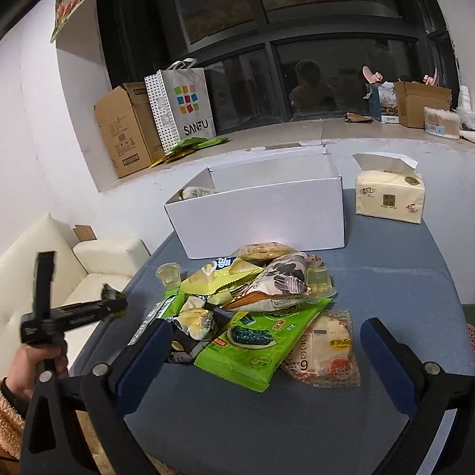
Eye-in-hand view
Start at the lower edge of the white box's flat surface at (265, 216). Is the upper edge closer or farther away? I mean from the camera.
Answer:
closer
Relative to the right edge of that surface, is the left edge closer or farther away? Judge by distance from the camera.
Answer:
farther away
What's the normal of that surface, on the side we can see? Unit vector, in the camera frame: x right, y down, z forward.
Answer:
x=-0.24, y=0.58, z=-0.78
